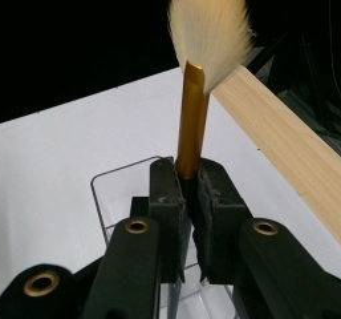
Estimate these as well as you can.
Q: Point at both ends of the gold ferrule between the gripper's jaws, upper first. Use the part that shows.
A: column 198, row 62 and column 188, row 179
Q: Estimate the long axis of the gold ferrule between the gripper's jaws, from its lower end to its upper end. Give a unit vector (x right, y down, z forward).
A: [0.05, -0.89, -0.45]
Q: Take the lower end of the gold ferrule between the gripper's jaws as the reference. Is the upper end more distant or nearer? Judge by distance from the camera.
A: nearer
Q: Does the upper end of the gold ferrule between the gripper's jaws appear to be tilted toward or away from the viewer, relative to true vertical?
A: away
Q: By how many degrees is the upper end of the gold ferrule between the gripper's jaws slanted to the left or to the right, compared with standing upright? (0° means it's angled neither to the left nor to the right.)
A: right by 3°
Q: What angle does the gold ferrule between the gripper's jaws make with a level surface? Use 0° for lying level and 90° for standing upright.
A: 65°
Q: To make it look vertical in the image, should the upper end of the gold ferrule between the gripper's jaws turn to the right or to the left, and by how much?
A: turn it left by 5°
